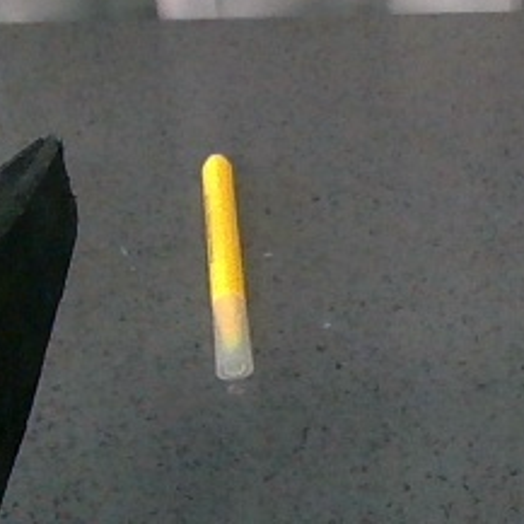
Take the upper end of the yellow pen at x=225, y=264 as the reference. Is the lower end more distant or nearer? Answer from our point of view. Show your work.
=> Ends: lower x=236, y=379; upper x=215, y=155
Axis, upper to lower (right, down, forward): x=0.12, y=0.76, z=-0.64
Result: nearer
